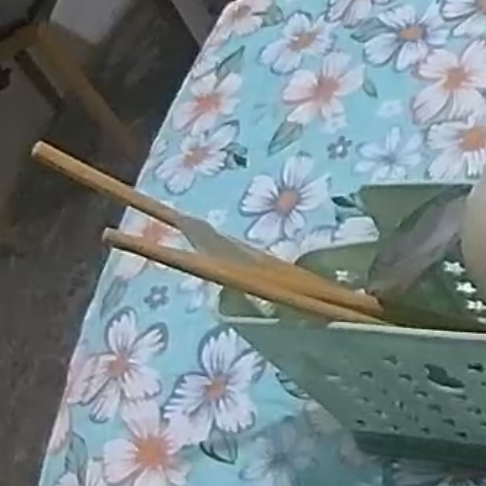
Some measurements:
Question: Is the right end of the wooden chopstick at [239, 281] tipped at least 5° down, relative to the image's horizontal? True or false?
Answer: true

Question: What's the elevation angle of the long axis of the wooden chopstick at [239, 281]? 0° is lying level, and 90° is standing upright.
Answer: 59°

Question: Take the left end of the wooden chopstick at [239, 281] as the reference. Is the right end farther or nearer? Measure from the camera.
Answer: farther

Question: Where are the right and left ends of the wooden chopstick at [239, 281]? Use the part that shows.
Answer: [376, 327] and [104, 233]

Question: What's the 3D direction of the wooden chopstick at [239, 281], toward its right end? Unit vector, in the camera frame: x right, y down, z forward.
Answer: x=0.88, y=0.31, z=0.36

